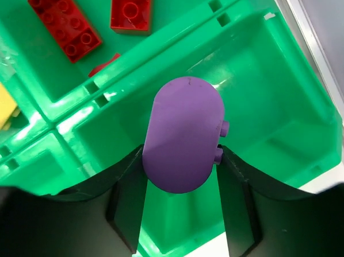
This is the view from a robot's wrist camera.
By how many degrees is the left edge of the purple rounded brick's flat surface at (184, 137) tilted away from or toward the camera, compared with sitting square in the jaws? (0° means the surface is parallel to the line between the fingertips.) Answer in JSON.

{"direction": "none", "degrees": 0}

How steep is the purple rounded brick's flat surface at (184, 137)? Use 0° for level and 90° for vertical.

7 deg

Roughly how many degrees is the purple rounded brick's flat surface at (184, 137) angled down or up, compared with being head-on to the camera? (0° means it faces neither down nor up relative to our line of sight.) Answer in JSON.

{"direction": "down", "degrees": 7}

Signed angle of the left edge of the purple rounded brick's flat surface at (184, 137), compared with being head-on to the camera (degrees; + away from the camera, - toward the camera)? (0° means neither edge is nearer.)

1

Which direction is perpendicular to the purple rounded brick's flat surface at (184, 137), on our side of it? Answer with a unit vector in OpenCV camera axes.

(-0.07, 0.08, -0.99)

